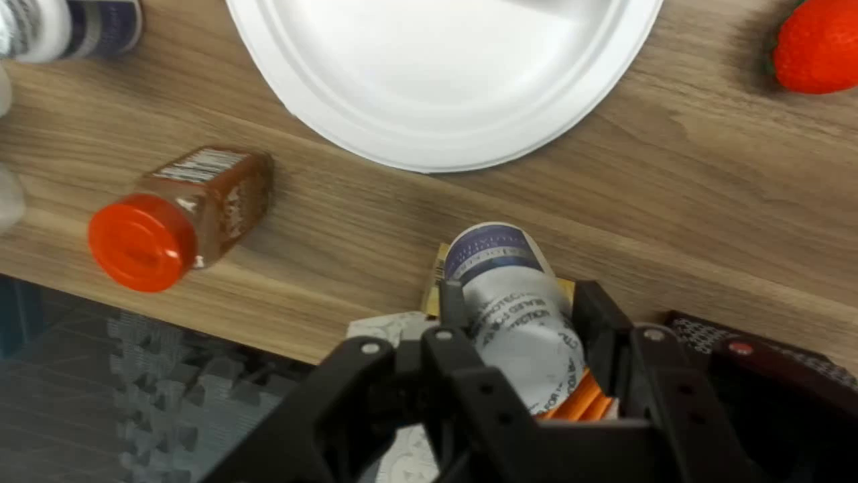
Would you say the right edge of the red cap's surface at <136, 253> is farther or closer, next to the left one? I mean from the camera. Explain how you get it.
Normal (right, down, forward): (-0.09, 0.36, -0.93)
Result: closer

